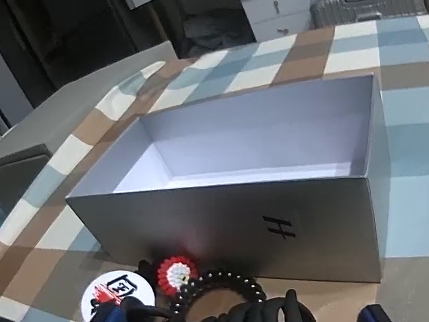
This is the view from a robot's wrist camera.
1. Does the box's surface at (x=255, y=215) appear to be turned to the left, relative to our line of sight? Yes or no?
yes
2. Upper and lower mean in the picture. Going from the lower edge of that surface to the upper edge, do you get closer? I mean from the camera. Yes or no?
yes
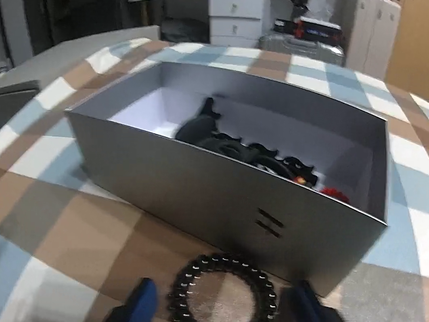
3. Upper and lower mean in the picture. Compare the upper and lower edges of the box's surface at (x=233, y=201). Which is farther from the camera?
lower
